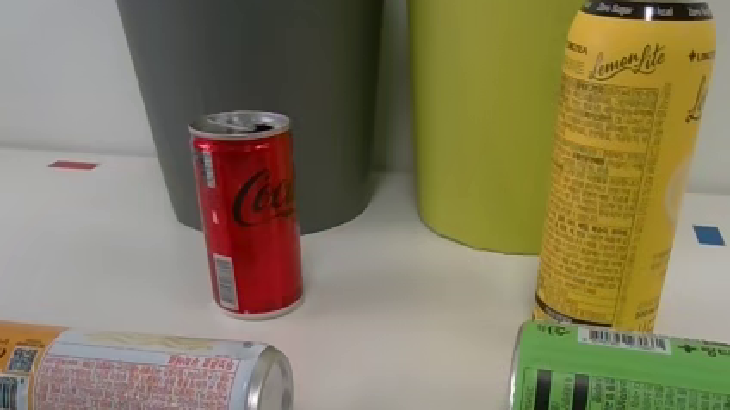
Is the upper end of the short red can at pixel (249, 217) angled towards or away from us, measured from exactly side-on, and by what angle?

Towards by 21°.

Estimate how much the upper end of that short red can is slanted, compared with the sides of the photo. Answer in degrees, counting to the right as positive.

-7

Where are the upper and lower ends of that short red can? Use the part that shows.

(235, 111) and (262, 318)

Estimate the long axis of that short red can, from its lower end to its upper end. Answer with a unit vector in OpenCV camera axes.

[-0.03, -0.94, -0.34]

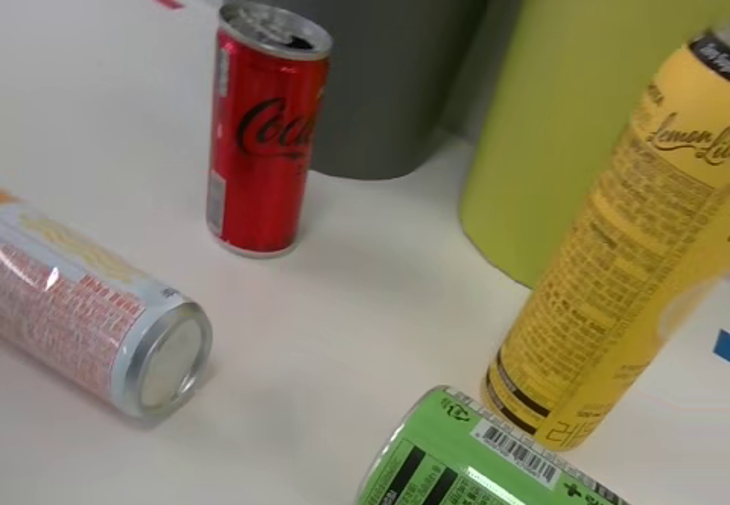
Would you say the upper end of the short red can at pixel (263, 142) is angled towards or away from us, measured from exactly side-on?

Towards.

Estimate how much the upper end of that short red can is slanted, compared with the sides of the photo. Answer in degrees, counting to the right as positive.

5

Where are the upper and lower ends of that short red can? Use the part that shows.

(275, 8) and (253, 255)

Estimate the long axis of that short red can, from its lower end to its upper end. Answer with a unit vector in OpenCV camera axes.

[0.22, -0.83, -0.52]

